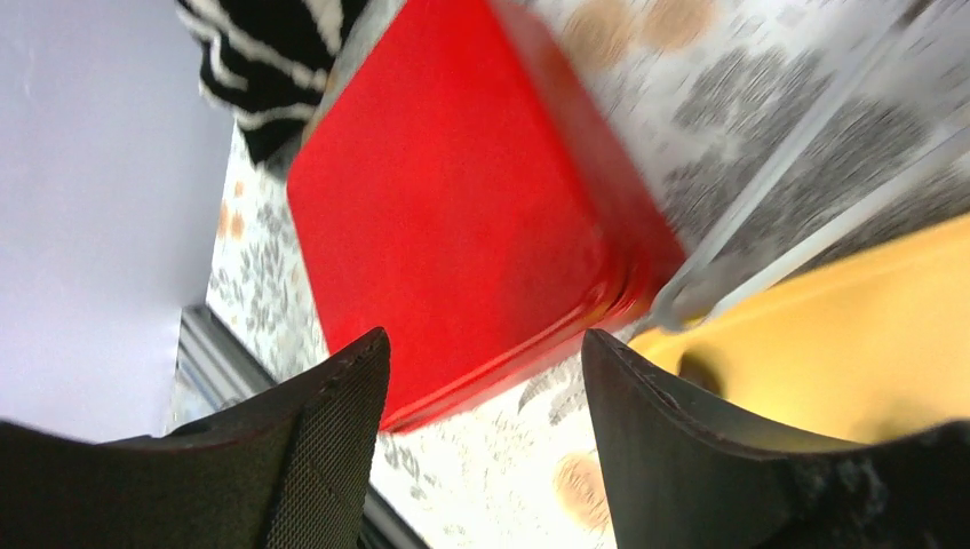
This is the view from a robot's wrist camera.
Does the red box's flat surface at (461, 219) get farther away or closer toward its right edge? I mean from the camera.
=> Closer.
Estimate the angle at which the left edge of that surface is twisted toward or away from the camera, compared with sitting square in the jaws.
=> 39° away.
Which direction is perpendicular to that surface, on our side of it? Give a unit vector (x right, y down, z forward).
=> [-0.64, -0.02, -0.77]
